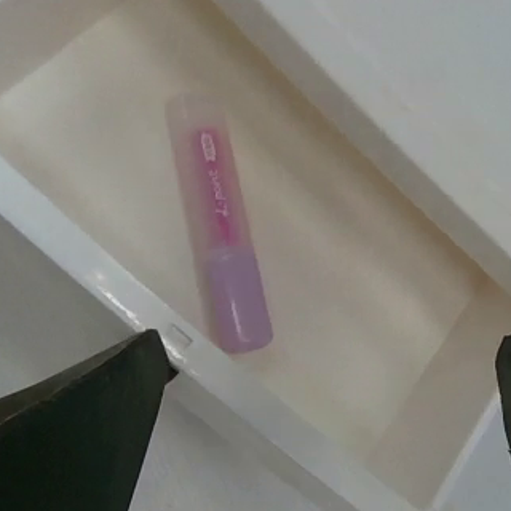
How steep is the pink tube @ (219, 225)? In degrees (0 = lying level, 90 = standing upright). 4°
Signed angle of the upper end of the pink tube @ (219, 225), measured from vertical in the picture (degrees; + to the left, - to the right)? 12
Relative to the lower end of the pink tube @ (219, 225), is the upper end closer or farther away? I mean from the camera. Farther away
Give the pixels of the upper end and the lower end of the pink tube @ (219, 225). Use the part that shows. (191, 93) and (245, 351)
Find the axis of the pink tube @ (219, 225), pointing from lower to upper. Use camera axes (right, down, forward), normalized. (-0.20, -0.96, 0.17)
